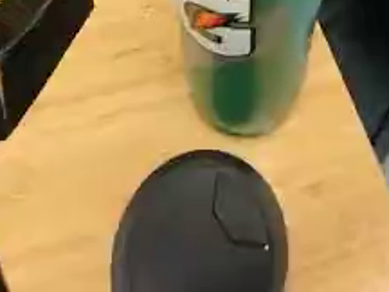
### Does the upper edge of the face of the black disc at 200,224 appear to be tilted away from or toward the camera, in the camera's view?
away

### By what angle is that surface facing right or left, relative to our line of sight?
5 deg left

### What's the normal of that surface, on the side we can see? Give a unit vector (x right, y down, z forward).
x=-0.09, y=-0.27, z=-0.96

